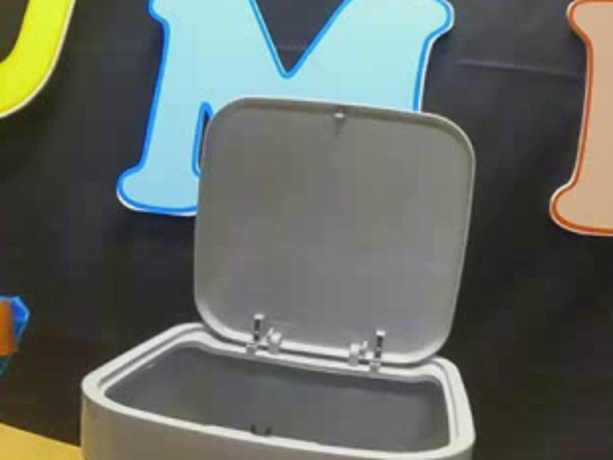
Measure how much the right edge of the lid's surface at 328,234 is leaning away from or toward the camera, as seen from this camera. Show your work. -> Normal (right, down, forward): (-0.16, 0.22, -0.96)
Result: toward by 8 degrees
